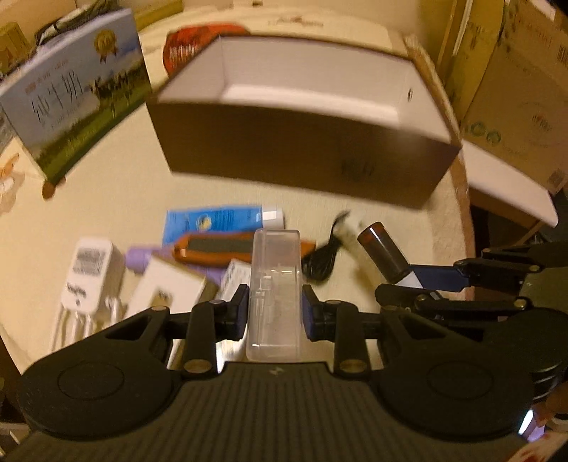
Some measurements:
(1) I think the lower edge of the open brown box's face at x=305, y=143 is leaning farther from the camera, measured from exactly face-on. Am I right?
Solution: yes
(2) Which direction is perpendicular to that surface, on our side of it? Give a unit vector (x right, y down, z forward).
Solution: (-0.16, 0.85, -0.49)
